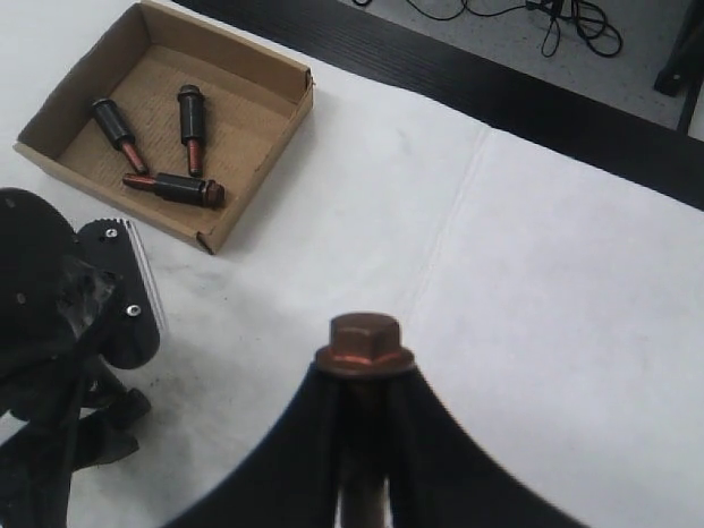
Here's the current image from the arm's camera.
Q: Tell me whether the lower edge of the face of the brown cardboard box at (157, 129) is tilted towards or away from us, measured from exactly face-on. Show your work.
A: Normal (right, down, forward): [0.00, -0.34, -0.94]
Result: towards us
